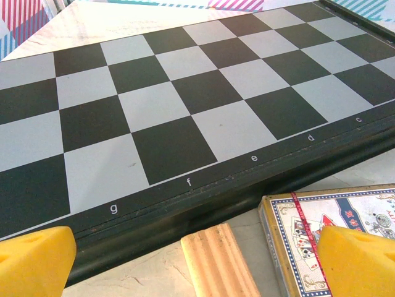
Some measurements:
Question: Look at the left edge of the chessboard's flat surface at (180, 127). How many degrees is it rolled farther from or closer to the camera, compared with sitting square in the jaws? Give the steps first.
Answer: Normal (right, down, forward): x=0.02, y=-0.62, z=-0.78
Line between the fingertips: x=1.00, y=-0.01, z=0.01
Result: Closer by 1°

